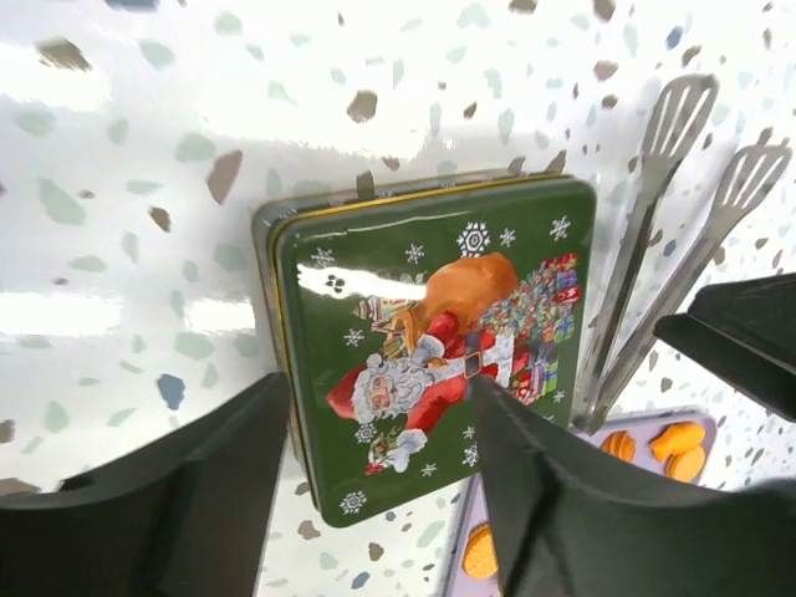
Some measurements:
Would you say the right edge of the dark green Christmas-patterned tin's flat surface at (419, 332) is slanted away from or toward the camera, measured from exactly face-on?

Away

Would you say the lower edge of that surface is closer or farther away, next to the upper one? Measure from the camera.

Farther away

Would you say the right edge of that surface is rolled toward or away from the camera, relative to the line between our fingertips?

Away

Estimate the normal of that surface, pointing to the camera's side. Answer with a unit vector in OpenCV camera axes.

x=0.42, y=0.35, z=-0.84

